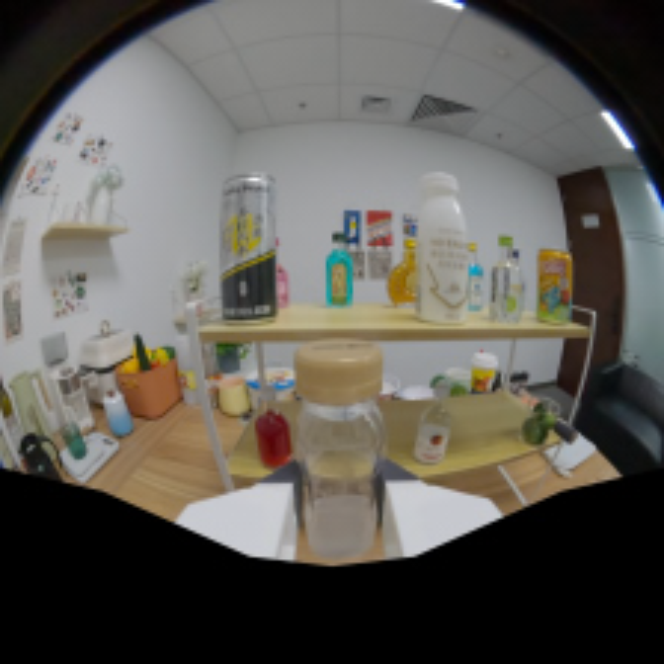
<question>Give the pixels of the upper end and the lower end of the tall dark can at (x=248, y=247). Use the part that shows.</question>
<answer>(x=249, y=173) and (x=252, y=322)</answer>
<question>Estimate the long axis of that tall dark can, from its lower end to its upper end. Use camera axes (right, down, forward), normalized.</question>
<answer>[-0.02, -0.98, -0.22]</answer>
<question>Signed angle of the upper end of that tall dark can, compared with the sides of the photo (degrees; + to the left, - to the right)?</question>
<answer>1</answer>
